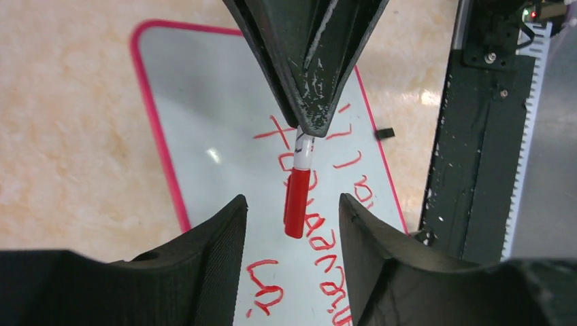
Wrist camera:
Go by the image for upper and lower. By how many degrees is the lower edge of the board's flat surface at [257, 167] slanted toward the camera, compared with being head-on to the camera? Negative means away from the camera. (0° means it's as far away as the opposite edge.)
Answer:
14
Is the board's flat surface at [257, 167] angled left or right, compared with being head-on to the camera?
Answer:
Right.
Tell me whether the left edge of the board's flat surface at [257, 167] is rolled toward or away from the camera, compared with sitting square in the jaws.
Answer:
Toward.
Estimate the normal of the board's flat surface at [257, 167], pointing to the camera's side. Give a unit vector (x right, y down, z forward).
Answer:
[0.65, -0.21, -0.73]
